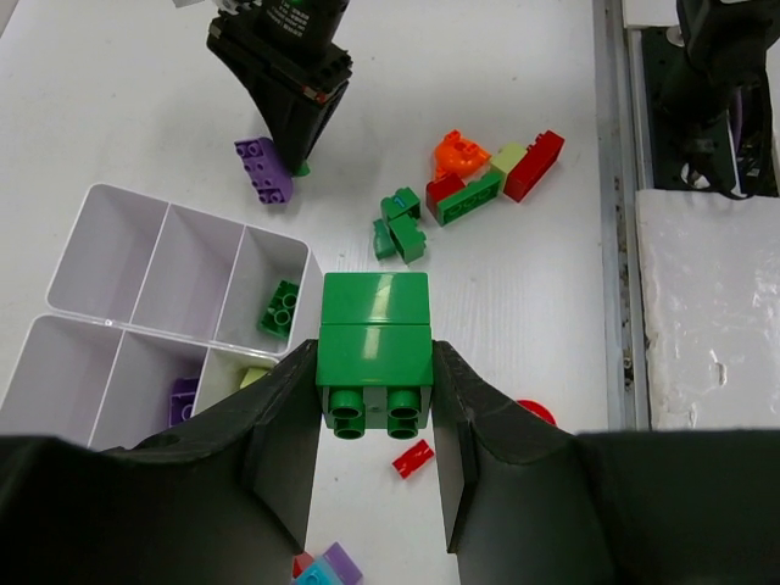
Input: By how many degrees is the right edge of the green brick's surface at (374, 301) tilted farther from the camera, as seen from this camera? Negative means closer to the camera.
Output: -2
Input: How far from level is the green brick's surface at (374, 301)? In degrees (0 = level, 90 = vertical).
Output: 16°
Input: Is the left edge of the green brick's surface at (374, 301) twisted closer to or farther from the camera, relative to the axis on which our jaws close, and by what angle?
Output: 1° closer to the camera
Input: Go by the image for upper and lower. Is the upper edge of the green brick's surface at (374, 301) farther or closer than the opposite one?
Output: Farther
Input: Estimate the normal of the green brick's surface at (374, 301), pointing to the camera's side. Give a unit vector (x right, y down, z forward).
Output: (0.00, -0.58, -0.82)
